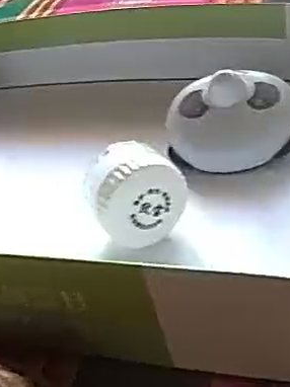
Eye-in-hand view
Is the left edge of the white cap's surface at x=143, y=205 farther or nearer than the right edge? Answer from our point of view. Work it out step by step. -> Normal (right, down, forward): (0.43, 0.41, -0.80)
Result: nearer
